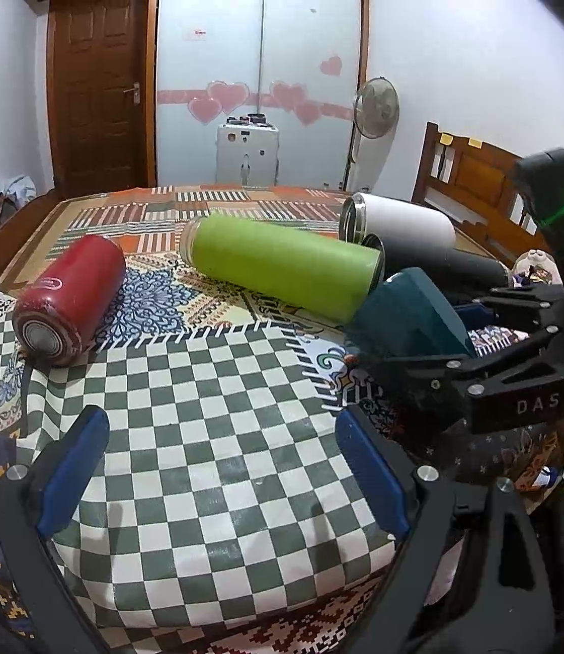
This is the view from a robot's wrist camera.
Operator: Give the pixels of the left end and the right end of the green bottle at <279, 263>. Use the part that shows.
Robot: <181, 234> and <375, 297>
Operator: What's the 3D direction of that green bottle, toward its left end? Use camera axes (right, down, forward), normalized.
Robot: (-0.90, -0.36, 0.25)
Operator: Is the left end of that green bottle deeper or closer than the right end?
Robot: Deeper
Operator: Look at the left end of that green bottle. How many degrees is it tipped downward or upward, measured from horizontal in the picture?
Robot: Up by 18°
